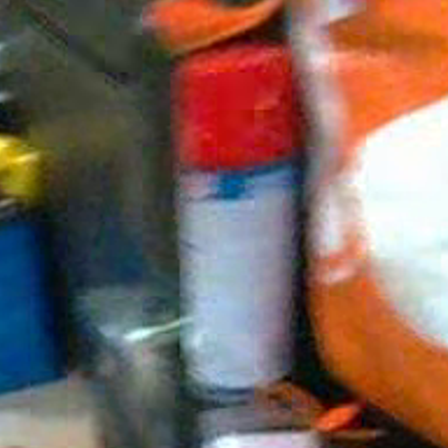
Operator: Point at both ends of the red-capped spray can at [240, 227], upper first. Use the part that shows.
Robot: [243, 44] and [237, 395]
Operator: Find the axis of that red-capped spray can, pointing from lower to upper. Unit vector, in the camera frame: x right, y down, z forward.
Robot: x=-0.02, y=-0.94, z=-0.34
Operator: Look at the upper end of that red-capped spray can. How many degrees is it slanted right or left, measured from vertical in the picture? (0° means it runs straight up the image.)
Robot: right by 1 degree
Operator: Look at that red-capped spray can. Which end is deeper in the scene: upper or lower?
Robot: the lower end
